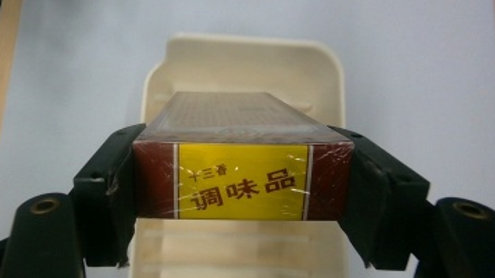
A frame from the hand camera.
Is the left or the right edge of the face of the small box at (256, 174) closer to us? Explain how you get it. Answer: Normal (right, down, forward): x=0.17, y=0.28, z=-0.94
Result: Left
